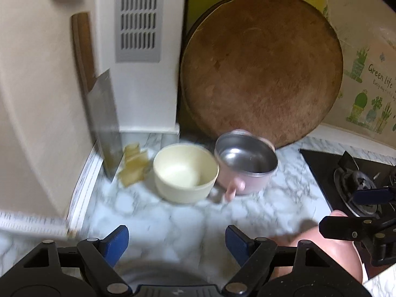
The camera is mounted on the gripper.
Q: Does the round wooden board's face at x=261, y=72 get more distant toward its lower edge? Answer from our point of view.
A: yep
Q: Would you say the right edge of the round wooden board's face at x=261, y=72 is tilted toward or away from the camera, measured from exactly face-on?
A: away
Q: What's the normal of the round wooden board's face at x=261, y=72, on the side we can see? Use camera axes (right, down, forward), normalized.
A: [0.15, 0.65, -0.74]
